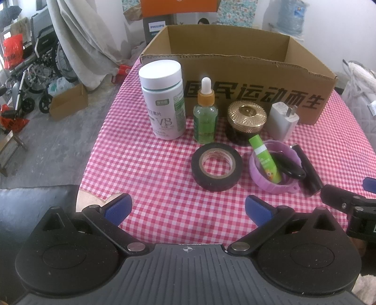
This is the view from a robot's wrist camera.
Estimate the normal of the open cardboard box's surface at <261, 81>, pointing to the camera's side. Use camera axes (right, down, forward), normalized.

(-0.05, 0.81, -0.58)

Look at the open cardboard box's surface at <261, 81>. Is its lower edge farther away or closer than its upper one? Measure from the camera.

Farther away

